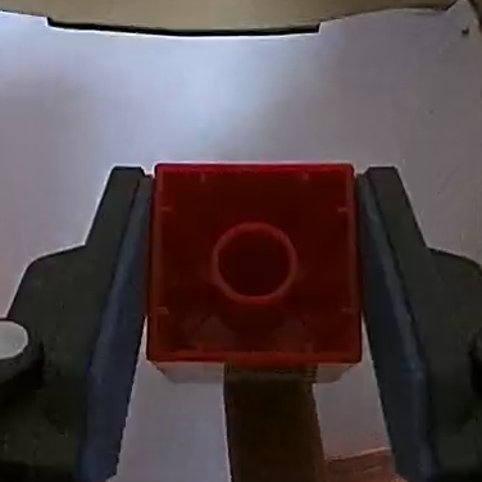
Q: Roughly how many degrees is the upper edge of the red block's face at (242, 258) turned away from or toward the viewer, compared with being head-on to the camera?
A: 4 degrees away from the viewer
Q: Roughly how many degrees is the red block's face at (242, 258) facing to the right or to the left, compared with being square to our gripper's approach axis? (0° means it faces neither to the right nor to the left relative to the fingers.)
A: 4 degrees to the right
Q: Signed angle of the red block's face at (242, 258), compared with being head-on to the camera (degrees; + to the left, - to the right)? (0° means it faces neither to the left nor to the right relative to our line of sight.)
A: -3
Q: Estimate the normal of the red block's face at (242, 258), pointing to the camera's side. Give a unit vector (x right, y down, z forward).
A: x=0.04, y=-0.10, z=-0.99
